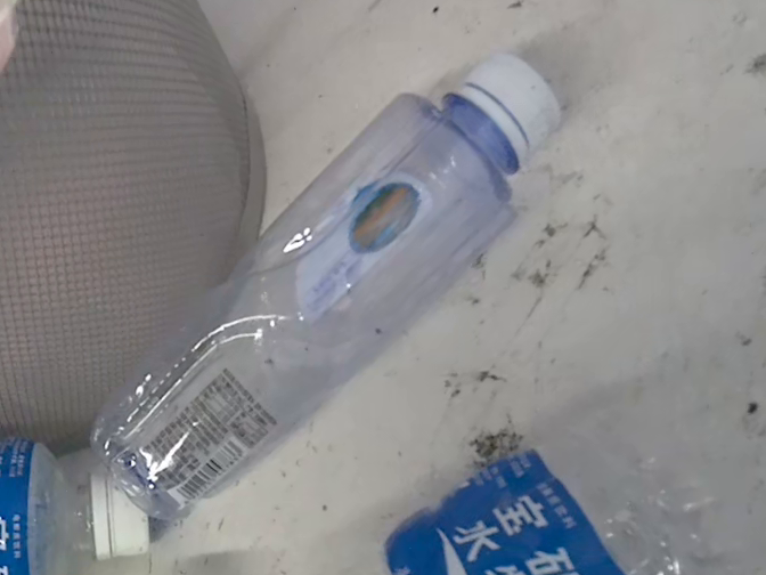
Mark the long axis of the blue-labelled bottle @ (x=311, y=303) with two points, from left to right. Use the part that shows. (x=122, y=489) and (x=541, y=77)
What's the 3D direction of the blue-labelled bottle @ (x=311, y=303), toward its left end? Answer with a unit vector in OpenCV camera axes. x=-0.72, y=0.68, z=-0.16
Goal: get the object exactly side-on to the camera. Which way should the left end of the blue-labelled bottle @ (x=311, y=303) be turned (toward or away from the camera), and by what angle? Turn it 6° away from the camera
